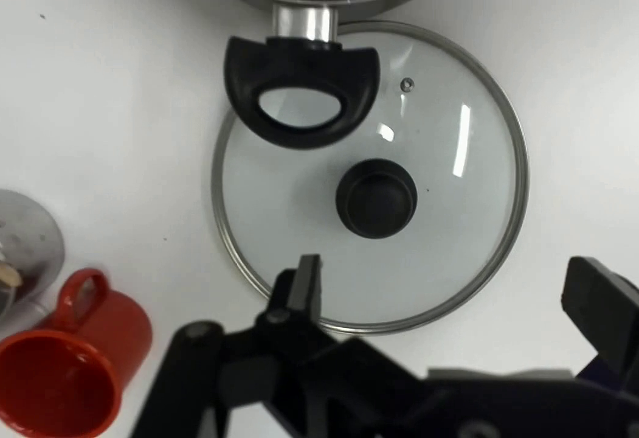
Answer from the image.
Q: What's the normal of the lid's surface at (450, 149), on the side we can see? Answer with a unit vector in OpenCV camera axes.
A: (-0.04, 0.27, -0.96)
